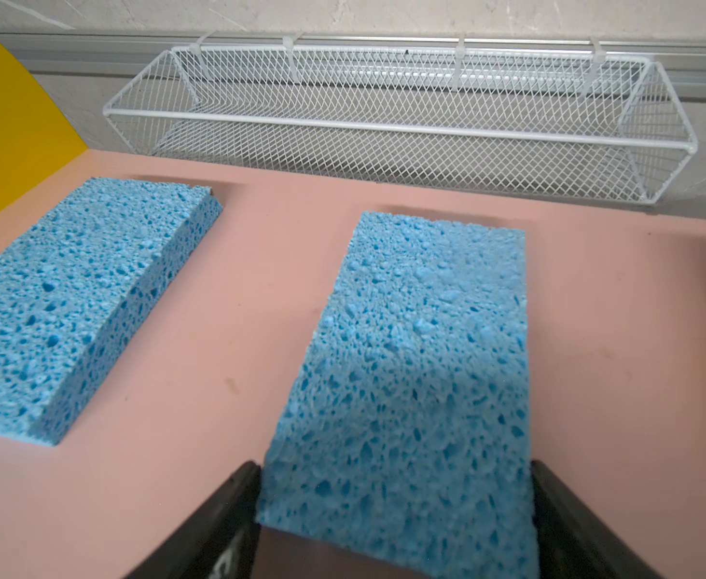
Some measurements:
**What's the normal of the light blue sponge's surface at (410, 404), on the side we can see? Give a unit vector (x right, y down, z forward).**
x=-0.15, y=-0.64, z=-0.76

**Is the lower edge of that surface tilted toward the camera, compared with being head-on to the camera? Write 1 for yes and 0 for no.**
1

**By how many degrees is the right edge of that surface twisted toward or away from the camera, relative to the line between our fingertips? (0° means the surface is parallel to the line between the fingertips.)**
3 degrees toward the camera.

